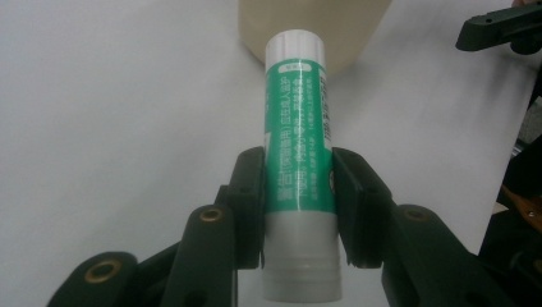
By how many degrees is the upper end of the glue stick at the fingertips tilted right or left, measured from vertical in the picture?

left by 1 deg

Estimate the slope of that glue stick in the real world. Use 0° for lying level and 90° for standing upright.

8 deg

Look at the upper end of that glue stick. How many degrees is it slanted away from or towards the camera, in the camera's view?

away by 22 deg

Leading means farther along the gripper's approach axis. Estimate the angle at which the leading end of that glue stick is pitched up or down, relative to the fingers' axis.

up by 53 deg

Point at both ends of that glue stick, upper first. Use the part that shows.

(x=296, y=29) and (x=300, y=302)

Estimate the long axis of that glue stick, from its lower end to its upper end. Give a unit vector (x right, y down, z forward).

(0.02, -0.94, 0.33)

